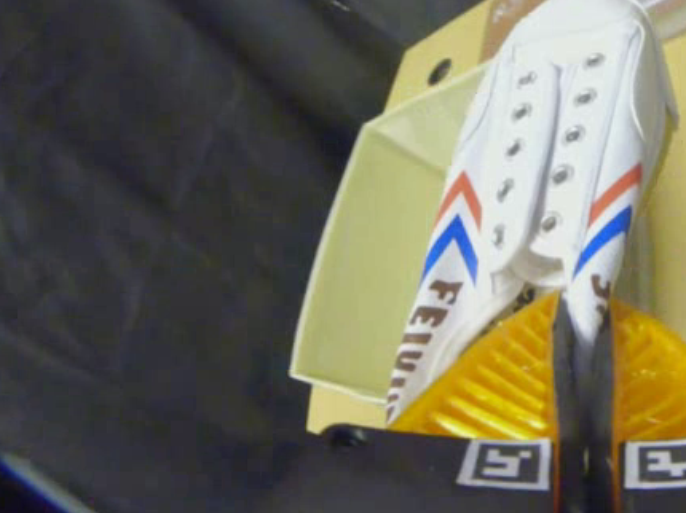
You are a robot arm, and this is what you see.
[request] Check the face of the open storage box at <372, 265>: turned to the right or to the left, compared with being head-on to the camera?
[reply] Right
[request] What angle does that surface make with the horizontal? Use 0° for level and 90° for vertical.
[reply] 89 deg
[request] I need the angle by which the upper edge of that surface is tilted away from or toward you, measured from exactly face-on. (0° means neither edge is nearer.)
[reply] 5 deg away
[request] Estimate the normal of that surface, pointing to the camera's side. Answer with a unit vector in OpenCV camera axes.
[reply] [0.46, -0.08, -0.88]
